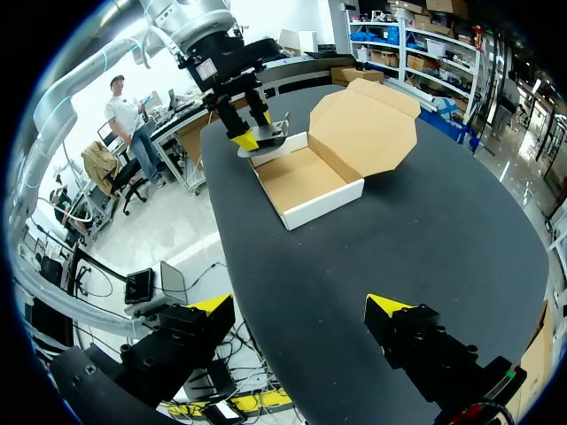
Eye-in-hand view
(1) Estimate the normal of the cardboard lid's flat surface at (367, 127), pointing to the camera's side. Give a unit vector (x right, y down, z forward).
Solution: (-0.70, -0.20, -0.69)
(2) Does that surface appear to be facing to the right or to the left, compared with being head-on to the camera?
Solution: Left.
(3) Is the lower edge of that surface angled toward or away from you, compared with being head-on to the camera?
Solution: Toward.
